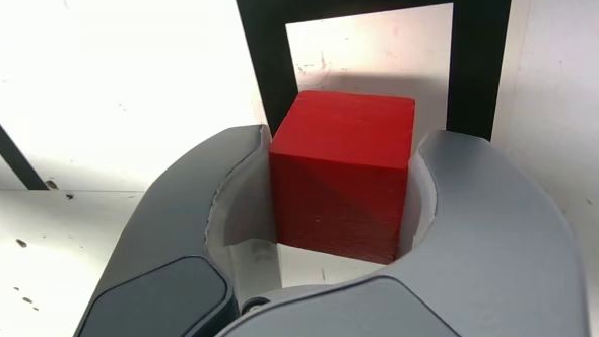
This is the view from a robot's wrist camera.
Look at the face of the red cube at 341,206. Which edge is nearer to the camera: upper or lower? upper
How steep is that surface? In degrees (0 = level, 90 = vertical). 9°
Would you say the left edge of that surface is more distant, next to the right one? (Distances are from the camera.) yes
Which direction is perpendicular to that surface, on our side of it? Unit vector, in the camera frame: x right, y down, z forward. [-0.23, 0.52, -0.83]
